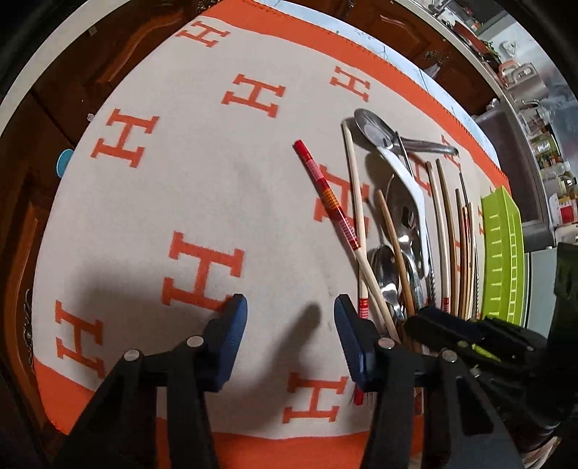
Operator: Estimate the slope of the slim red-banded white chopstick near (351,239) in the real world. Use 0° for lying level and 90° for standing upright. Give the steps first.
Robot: Ends: upper (296,141); lower (397,342)
Axis, lower to upper (right, down, forward): x=-0.47, y=-0.88, z=0.05
Up: x=0.30, y=-0.18, z=-0.94
Result: 2 deg
